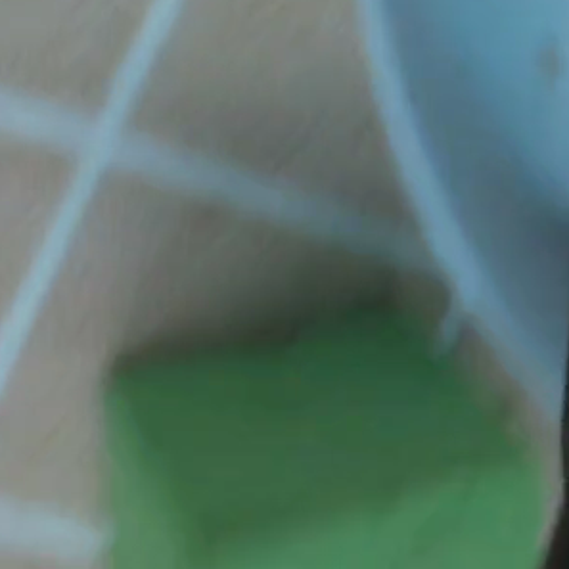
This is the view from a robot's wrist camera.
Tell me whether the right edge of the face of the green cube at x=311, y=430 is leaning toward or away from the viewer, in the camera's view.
Away from the viewer
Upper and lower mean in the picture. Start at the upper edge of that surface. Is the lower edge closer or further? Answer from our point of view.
Closer
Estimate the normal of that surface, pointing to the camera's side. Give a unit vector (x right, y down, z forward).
x=0.14, y=-0.75, z=-0.64
